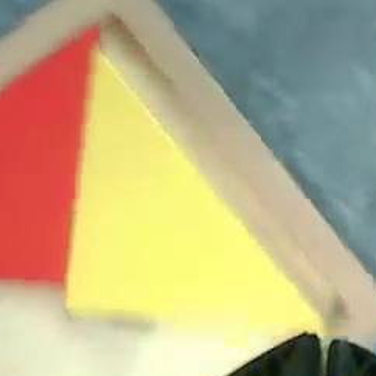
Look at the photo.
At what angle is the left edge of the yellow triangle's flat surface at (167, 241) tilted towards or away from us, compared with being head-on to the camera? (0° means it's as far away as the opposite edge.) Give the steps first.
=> Normal (right, down, forward): (-0.10, 0.01, -1.00)
Result: Away by 7 deg.
